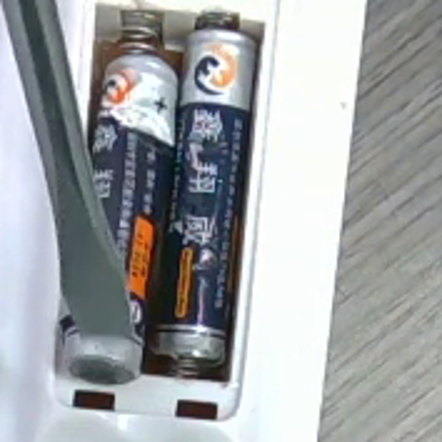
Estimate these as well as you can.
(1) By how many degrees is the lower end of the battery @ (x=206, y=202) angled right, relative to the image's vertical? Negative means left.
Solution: -7
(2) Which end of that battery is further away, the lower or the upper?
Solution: the upper end
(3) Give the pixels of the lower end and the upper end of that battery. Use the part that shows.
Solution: (x=186, y=373) and (x=228, y=11)
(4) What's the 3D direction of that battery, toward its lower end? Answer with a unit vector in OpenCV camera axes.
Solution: (-0.11, 0.96, -0.25)
